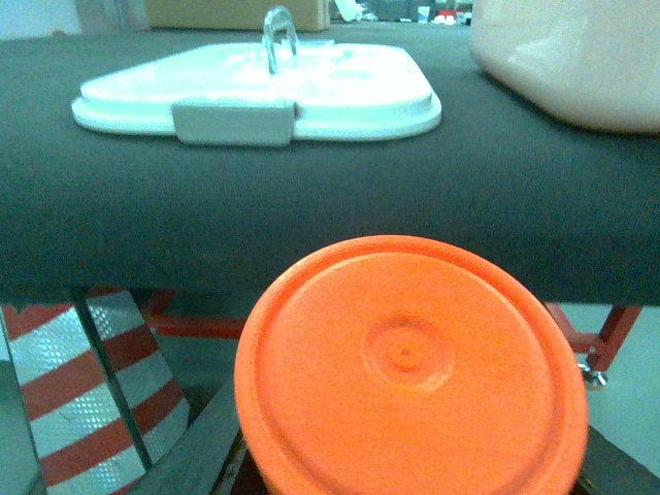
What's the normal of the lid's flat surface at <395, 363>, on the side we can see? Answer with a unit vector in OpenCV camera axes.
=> (0.00, -0.44, -0.90)
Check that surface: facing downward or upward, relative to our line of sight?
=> up
